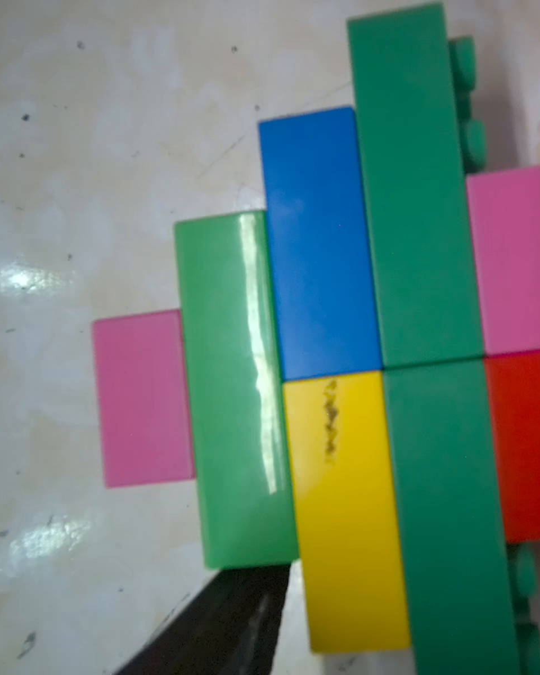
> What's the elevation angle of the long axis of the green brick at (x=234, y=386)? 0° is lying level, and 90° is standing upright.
0 deg
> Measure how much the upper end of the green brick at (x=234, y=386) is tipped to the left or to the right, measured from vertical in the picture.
4 deg to the left
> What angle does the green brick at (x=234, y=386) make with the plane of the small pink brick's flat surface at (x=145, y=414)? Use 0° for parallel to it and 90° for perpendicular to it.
1 deg
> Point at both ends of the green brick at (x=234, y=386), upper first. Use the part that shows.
(x=222, y=209) and (x=248, y=575)
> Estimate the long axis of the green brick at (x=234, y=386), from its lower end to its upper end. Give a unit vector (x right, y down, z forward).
[-0.08, -1.00, 0.04]
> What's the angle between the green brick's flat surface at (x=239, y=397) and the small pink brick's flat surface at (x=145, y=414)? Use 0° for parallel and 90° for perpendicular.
1 deg
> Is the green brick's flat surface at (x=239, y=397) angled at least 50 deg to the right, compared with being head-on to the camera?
No
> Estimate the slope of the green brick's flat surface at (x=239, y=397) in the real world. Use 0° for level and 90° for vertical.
0 deg
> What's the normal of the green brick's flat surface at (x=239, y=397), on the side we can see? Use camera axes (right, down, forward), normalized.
[-0.44, 0.00, -0.90]
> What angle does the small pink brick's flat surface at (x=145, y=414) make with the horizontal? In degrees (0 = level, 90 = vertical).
1 deg
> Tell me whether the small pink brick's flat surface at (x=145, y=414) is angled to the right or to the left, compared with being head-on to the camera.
To the left
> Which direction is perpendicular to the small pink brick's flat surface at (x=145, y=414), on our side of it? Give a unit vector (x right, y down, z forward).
[-0.46, 0.01, -0.89]
